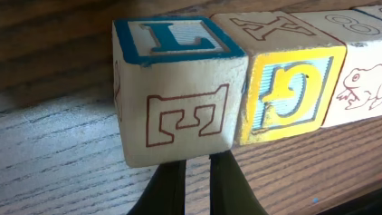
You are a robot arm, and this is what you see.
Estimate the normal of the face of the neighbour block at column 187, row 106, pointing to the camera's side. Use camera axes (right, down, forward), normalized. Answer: x=0.29, y=0.56, z=-0.78
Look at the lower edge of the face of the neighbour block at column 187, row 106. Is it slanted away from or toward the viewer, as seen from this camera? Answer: Away.
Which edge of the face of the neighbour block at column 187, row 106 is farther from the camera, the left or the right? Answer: Right.
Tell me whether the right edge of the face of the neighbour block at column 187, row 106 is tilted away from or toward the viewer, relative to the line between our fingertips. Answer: Away.
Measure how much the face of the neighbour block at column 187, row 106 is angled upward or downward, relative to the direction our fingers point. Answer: 0°.
